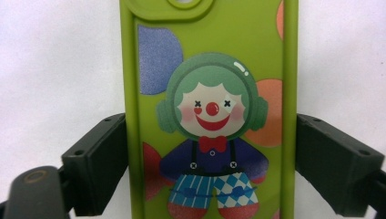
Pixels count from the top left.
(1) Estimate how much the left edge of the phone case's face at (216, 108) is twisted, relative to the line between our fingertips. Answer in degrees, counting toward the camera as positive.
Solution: 0
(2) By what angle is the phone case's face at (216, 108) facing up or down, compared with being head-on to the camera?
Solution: down by 5°
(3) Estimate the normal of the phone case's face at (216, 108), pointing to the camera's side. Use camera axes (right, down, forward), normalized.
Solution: x=0.00, y=0.09, z=-1.00
